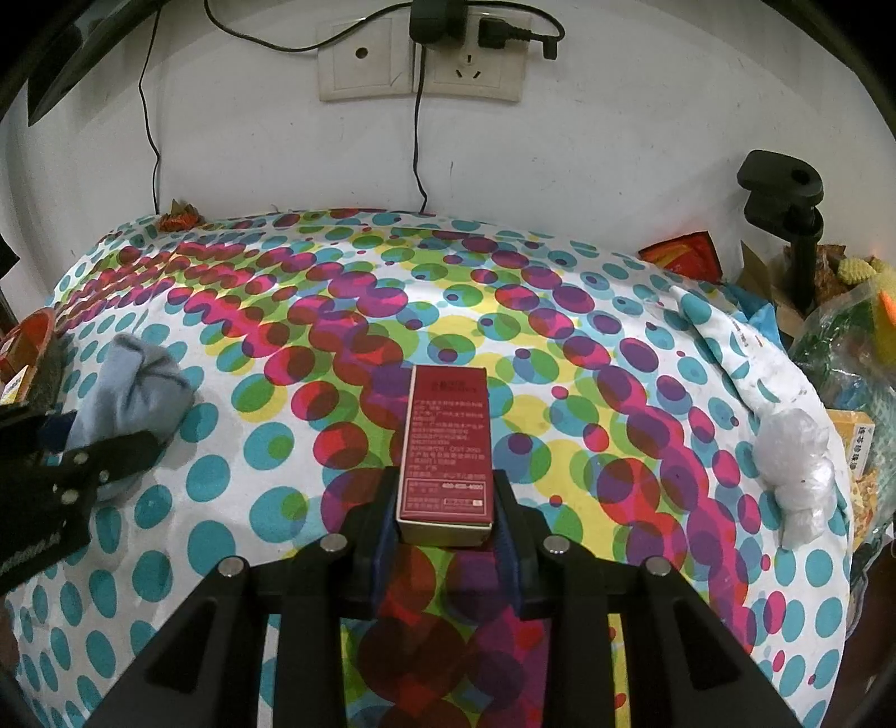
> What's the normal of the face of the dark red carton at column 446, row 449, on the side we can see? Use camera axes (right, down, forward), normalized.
x=0.03, y=-0.68, z=-0.73
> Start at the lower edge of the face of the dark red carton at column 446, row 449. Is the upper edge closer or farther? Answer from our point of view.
Farther.
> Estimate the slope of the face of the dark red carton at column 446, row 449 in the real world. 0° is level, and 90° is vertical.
1 deg.
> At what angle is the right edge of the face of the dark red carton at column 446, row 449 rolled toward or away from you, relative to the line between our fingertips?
0 deg.
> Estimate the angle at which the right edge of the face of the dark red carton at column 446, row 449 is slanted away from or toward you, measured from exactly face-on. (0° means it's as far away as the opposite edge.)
Away from me by 1 deg.
